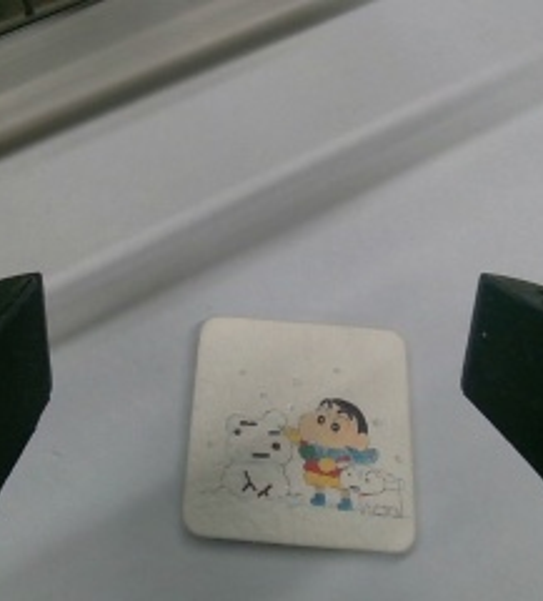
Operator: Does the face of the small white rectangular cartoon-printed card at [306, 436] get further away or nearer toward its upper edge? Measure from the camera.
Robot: further away
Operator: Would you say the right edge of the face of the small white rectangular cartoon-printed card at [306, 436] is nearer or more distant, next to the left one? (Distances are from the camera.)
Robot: more distant
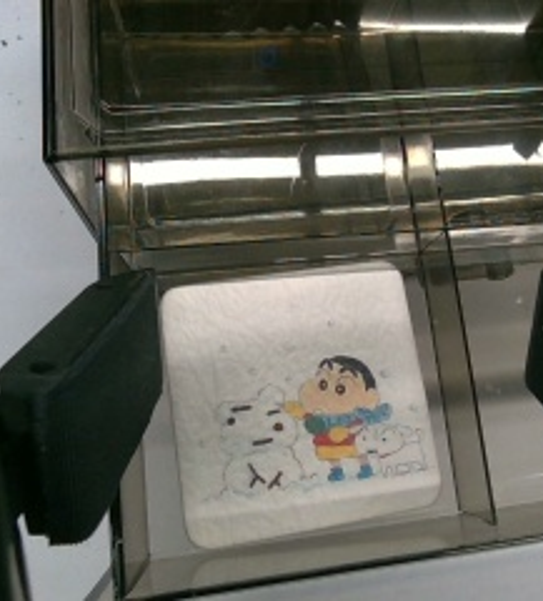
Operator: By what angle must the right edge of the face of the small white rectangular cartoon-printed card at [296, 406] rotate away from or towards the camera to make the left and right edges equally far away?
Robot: turn it 6 degrees towards the camera
